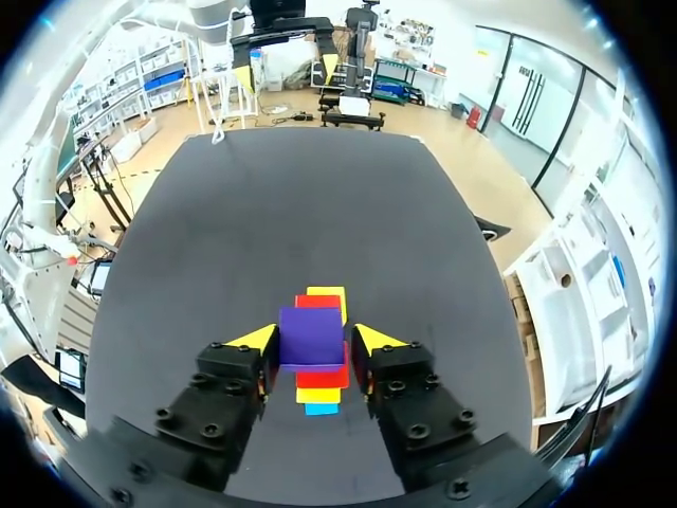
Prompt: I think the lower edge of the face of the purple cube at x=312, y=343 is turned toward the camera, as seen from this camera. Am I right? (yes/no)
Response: yes

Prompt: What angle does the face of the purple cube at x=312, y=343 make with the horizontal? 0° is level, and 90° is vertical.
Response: 2°

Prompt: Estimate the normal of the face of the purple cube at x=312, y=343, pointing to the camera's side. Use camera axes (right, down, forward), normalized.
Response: (0.11, -0.53, -0.84)

